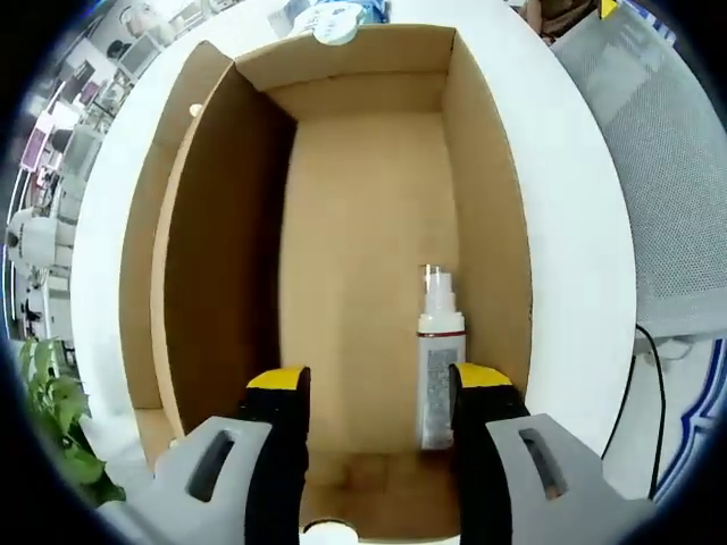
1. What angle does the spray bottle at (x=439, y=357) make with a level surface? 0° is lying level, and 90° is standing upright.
4 degrees
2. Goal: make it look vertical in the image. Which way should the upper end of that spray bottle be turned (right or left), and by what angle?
turn it left by 4 degrees
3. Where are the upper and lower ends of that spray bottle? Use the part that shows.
(x=441, y=264) and (x=428, y=449)
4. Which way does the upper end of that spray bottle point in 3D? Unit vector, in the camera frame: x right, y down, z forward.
(0.05, -0.99, 0.14)
